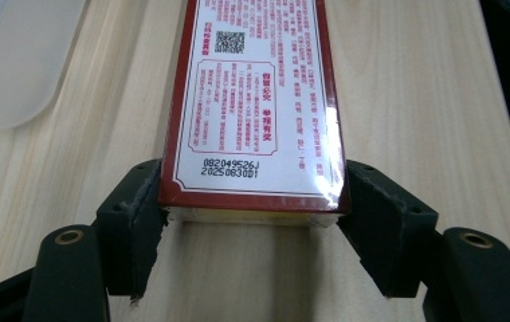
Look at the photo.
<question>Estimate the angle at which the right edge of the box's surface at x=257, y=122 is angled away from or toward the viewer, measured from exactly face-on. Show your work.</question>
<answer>Normal (right, down, forward): x=0.10, y=-0.34, z=-0.94
Result: 6° away.</answer>
